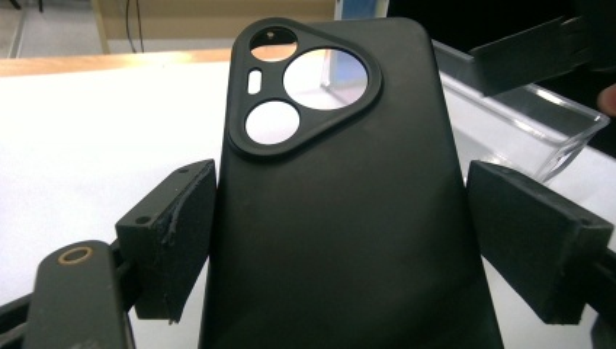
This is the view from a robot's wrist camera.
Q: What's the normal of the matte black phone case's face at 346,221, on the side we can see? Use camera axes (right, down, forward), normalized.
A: [-0.07, -0.36, -0.93]
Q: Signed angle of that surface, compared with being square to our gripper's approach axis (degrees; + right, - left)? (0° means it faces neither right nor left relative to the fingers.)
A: -5
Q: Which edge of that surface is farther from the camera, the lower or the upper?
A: Upper.
